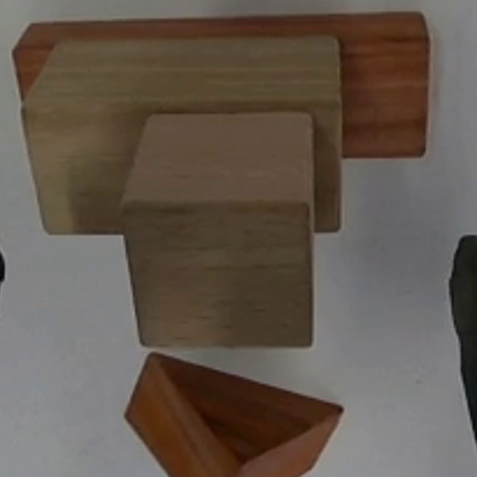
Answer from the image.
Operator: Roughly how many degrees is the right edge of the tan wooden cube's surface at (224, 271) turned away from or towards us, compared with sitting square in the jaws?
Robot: 2° towards us
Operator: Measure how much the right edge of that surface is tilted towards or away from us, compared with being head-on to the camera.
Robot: 5° towards us
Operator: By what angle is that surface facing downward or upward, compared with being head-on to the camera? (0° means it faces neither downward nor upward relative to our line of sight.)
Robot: 39° downward
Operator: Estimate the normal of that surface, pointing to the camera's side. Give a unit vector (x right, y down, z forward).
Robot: x=-0.06, y=0.59, z=-0.80
